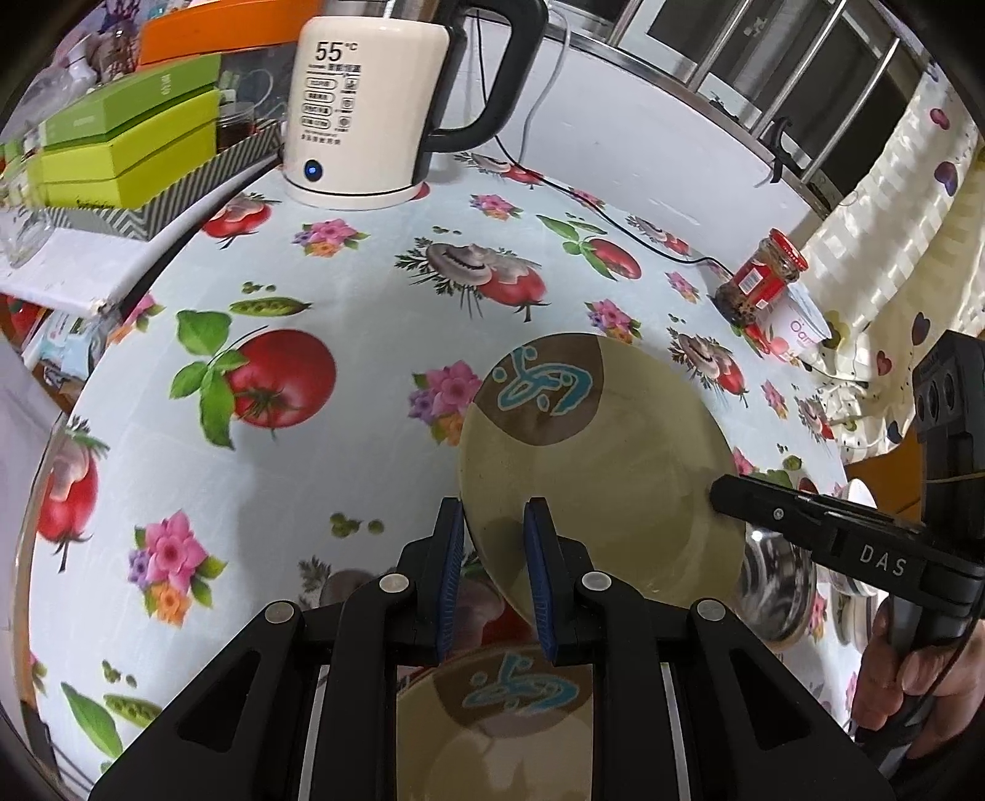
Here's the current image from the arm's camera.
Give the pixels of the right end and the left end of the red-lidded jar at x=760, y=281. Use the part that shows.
x=795, y=247 and x=723, y=316
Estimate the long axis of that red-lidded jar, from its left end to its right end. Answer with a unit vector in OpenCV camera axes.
x=0.34, y=-0.48, z=-0.81
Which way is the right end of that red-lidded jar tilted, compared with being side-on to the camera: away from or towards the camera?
towards
